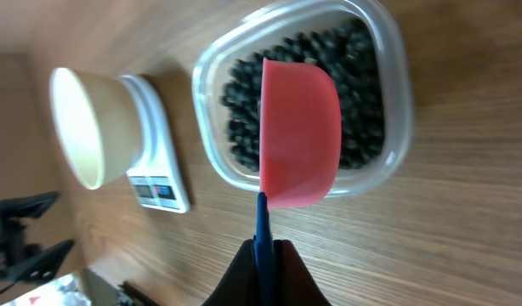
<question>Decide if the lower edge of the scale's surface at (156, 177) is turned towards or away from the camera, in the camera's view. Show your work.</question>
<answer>Normal (right, down, forward): [-0.64, 0.32, -0.70]
Result: away from the camera</answer>
